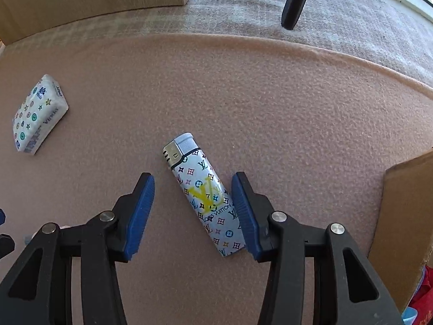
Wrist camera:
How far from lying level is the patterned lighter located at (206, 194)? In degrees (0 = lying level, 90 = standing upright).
0°

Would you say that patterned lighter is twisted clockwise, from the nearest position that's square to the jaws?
no

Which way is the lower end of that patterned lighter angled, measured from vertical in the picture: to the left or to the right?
right

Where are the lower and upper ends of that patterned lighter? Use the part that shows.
(236, 251) and (177, 136)

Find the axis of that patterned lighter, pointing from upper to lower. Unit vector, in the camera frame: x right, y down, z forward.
(0.47, 0.86, -0.21)

